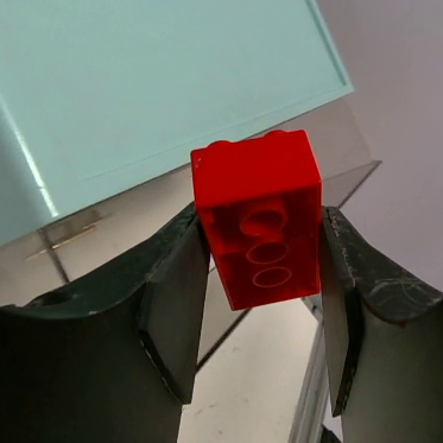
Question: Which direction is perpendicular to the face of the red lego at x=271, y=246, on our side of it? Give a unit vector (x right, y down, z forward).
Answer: (0.10, 0.78, -0.62)

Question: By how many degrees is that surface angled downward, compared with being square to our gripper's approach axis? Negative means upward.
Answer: -5

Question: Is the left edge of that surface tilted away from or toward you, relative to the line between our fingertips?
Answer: toward

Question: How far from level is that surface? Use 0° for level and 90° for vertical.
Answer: 77°

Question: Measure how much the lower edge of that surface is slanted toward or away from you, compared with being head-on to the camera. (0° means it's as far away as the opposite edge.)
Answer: away by 55°

